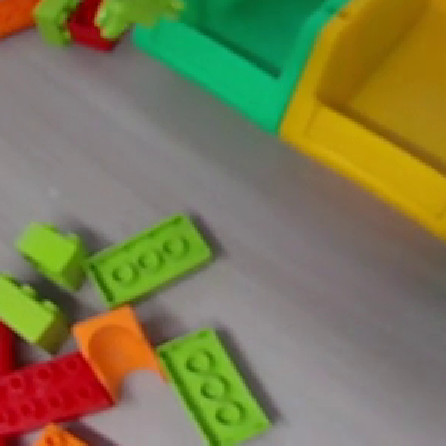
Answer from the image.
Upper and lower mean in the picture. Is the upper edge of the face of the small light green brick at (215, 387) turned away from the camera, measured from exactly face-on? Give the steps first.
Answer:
Normal (right, down, forward): [-0.12, -0.41, -0.90]
Result: yes
